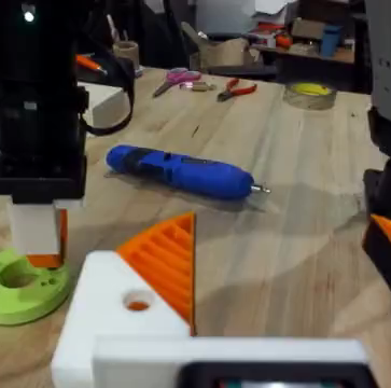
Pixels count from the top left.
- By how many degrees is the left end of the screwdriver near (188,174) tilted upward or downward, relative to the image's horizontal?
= 13° upward
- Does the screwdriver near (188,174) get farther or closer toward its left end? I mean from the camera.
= farther
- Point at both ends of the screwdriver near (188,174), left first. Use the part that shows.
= (107,155) and (269,192)
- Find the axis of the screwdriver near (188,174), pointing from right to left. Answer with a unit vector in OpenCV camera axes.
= (-0.92, -0.22, 0.33)
